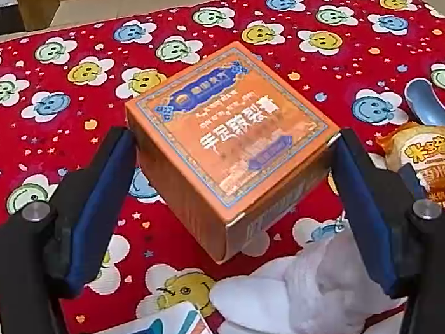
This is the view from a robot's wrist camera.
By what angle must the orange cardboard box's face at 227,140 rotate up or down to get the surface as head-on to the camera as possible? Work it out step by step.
Normal (right, down, forward): x=0.04, y=-0.45, z=-0.89
Result: Turn it 31° down
